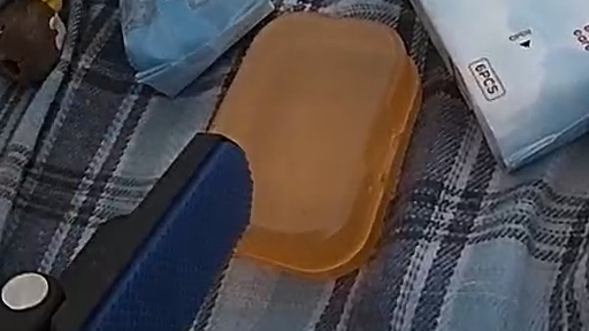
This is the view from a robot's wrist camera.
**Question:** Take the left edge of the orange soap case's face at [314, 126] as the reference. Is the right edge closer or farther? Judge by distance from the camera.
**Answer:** closer

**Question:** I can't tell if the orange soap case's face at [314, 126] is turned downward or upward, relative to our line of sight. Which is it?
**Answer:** up

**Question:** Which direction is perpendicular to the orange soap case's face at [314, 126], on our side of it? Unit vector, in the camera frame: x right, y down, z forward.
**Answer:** x=-0.33, y=-0.45, z=-0.83

